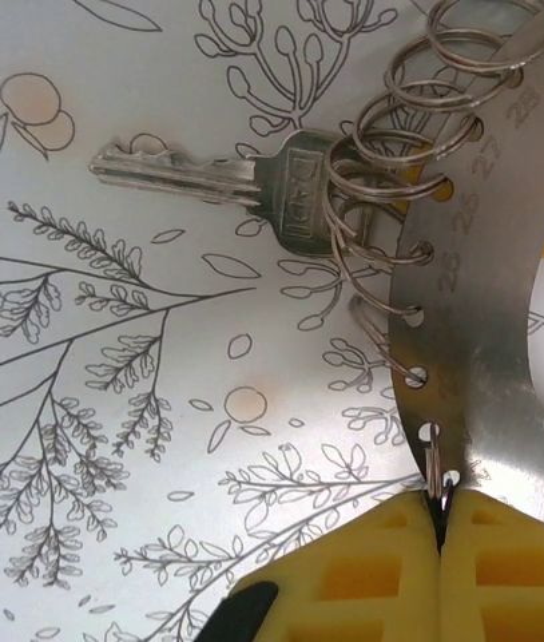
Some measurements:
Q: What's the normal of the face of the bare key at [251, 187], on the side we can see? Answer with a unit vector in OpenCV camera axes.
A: [-0.14, 0.30, -0.94]
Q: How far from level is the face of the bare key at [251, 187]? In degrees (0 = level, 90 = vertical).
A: 0°
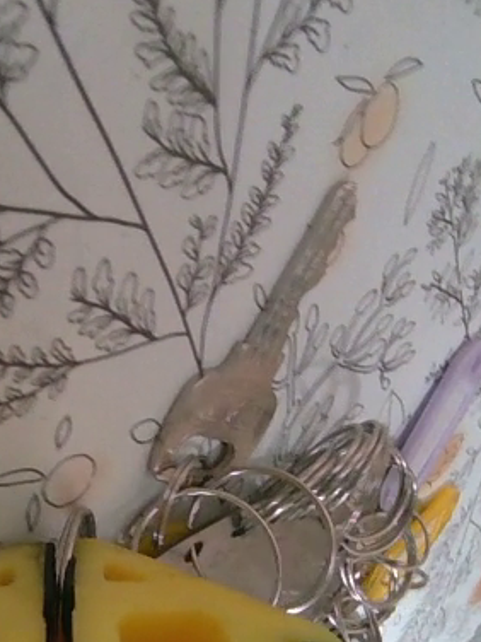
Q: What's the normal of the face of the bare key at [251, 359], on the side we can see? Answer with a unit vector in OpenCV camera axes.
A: [0.73, 0.42, -0.54]
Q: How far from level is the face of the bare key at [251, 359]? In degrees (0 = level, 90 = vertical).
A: 1°
